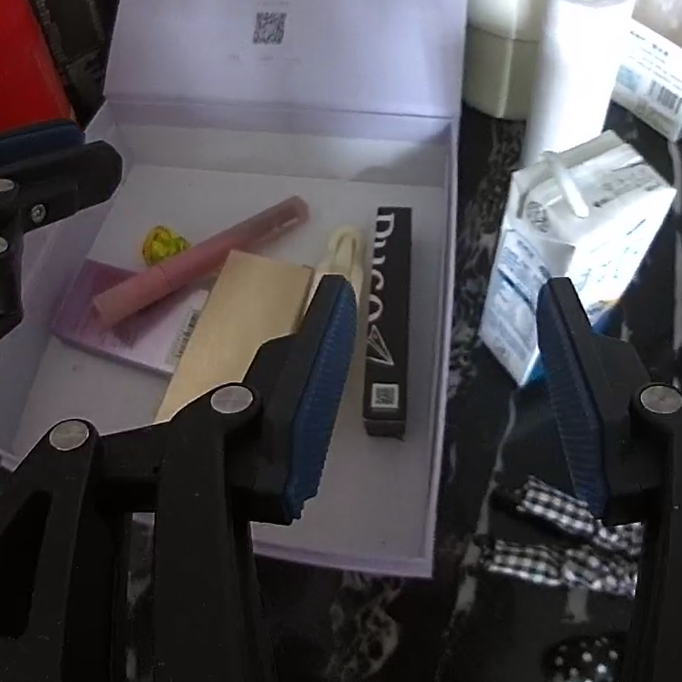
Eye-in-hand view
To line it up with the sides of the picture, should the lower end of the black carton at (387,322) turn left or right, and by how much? turn it right by 3 degrees
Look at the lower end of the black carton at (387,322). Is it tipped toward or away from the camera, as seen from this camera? toward
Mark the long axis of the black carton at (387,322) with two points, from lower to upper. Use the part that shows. (381,438) and (394,206)
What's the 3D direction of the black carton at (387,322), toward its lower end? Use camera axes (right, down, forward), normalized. x=-0.10, y=0.89, z=-0.44
